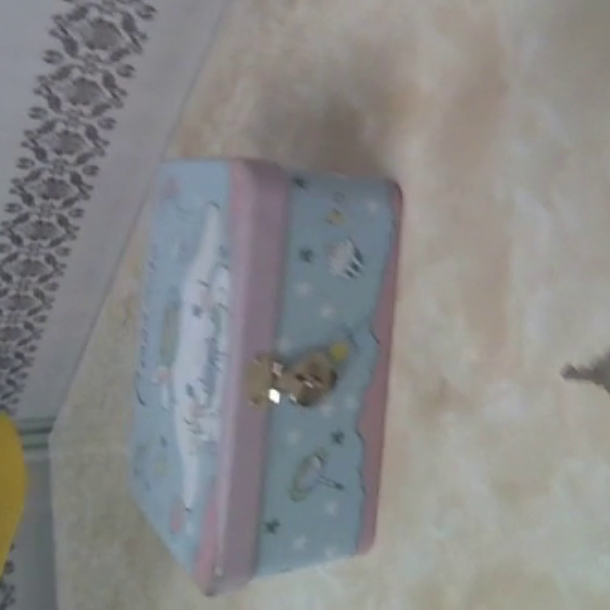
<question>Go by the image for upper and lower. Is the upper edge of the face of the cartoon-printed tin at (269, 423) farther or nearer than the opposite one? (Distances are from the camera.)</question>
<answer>Nearer</answer>
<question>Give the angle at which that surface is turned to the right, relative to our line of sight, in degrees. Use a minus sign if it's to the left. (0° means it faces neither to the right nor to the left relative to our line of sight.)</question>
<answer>28</answer>
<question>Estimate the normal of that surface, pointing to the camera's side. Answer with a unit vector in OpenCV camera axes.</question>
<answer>x=0.48, y=0.16, z=-0.86</answer>
